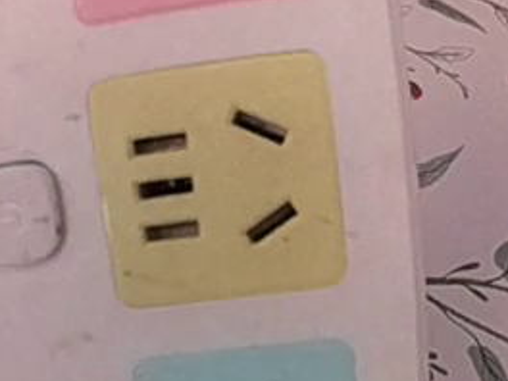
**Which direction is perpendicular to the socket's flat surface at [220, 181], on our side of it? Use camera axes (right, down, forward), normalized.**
[-0.05, 0.08, -1.00]

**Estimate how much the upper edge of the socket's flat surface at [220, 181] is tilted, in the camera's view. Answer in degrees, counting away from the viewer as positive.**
-4

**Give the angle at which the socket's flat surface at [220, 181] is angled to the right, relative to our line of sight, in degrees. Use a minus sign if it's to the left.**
-6

